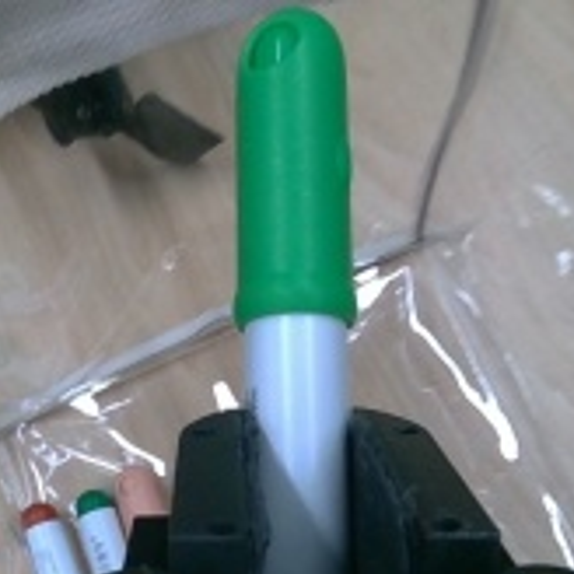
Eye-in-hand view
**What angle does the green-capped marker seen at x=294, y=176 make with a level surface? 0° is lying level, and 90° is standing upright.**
10°

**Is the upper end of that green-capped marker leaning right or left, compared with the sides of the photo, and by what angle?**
1° left

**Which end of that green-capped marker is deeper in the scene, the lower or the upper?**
upper

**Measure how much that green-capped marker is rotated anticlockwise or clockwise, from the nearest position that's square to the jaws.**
1° anticlockwise

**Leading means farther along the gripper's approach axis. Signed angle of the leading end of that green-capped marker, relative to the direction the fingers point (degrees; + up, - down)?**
66

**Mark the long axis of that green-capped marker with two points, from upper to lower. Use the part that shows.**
x=290, y=9 and x=298, y=325

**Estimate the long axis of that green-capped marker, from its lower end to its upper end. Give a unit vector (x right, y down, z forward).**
[-0.03, -0.96, 0.28]

